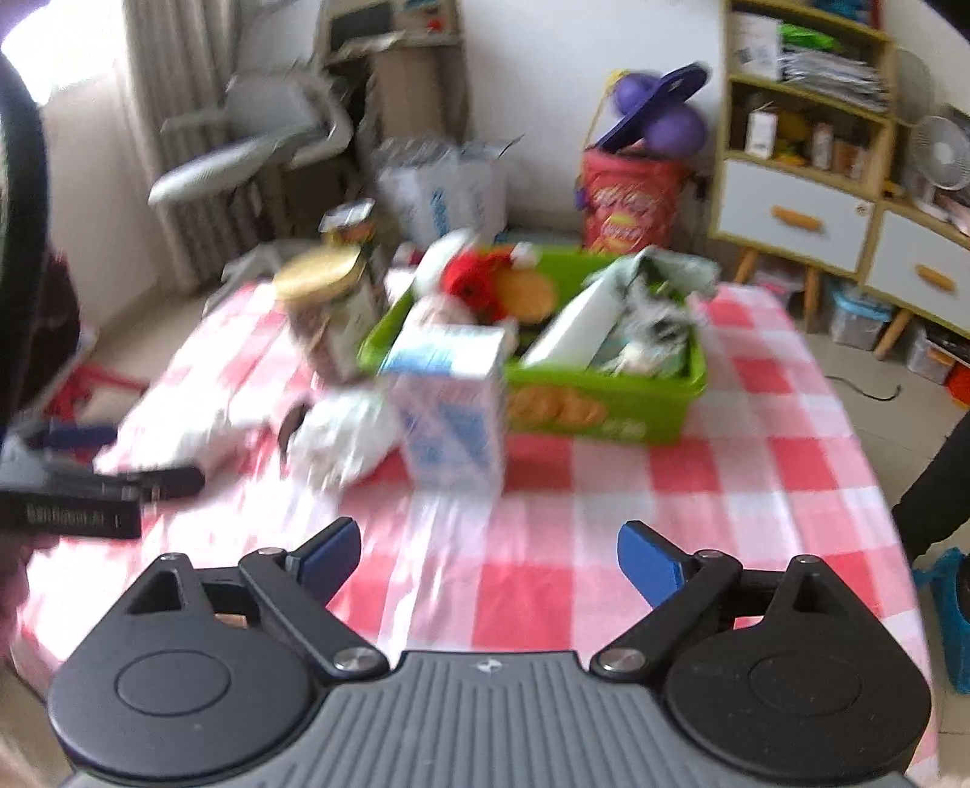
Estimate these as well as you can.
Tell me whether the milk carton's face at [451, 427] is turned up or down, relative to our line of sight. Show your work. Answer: Normal (right, down, forward): (-0.19, 0.63, -0.75)
Result: Down
